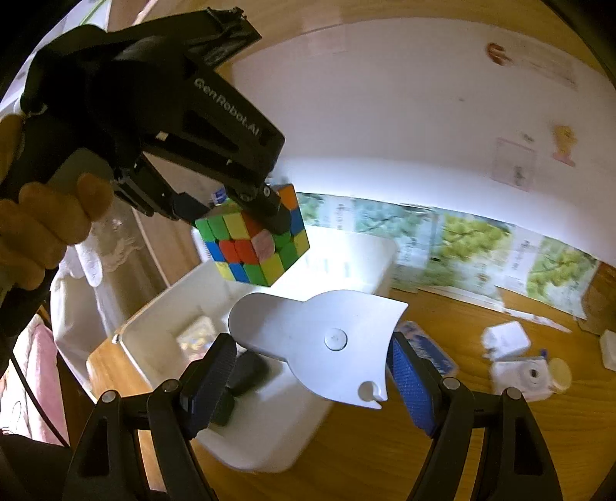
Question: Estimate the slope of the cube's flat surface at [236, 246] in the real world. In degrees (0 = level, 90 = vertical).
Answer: 89°

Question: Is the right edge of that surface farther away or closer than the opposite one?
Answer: closer

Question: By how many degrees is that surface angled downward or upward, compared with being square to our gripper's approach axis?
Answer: down by 27°

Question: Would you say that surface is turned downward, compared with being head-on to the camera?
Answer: yep

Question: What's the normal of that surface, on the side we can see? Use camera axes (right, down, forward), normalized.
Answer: (-0.48, 0.52, -0.70)

